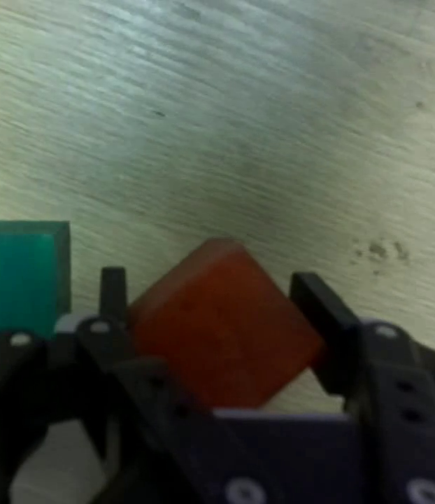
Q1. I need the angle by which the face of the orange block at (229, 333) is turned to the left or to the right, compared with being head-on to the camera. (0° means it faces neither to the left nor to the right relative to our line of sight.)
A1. 13° to the right

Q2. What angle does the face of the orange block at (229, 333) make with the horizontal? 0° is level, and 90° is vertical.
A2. 20°

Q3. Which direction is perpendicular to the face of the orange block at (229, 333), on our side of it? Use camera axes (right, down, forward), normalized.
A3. (0.20, -0.24, -0.95)

